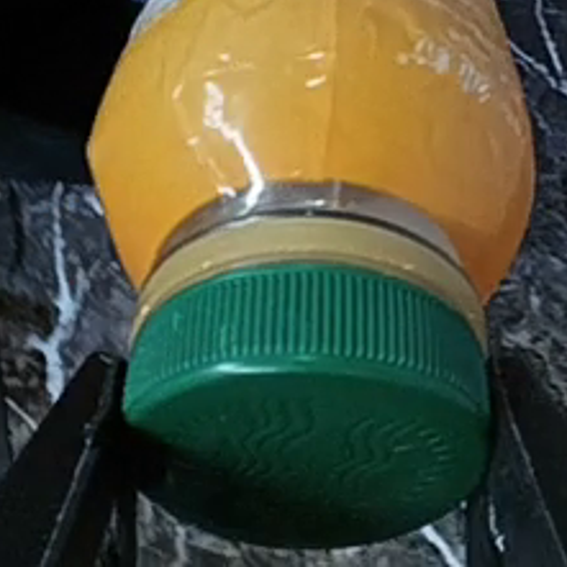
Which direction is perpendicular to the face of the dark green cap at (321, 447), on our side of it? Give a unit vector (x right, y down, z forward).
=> [-0.06, 0.68, -0.73]
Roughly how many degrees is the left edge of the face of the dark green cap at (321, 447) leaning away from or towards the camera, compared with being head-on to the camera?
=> 2 deg away
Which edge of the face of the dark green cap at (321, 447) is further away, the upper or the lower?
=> lower
